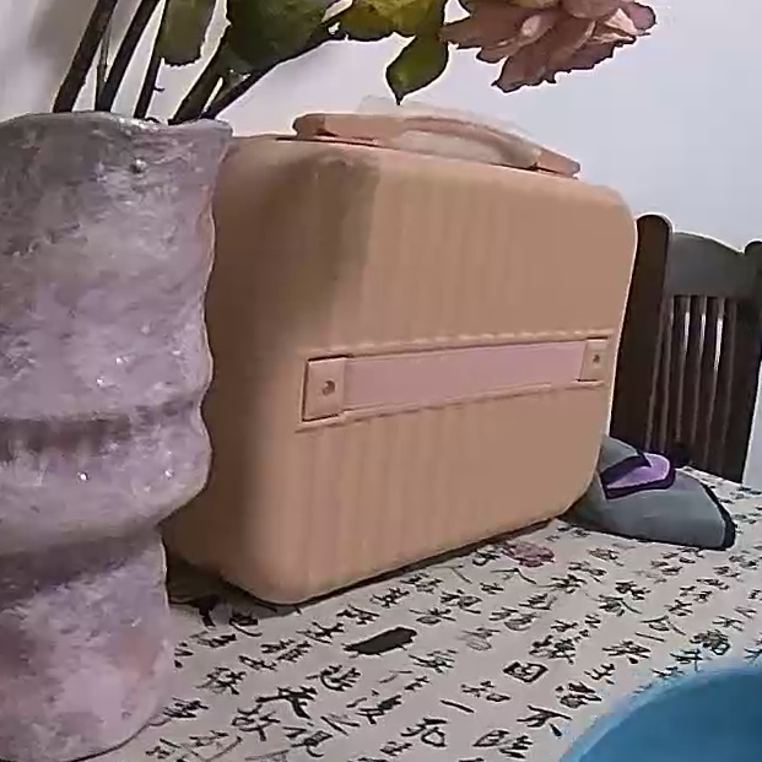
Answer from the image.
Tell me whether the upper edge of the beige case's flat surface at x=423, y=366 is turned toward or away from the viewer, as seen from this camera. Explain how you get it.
Normal (right, down, forward): [0.70, 0.22, -0.68]
Result: Toward
